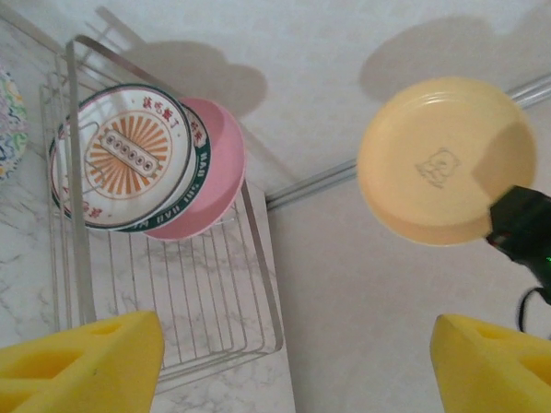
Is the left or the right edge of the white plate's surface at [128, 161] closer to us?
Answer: Right
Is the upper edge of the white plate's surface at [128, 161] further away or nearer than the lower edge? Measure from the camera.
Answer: Further away
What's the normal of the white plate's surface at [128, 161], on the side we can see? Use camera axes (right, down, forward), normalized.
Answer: [-0.19, -0.25, -0.95]
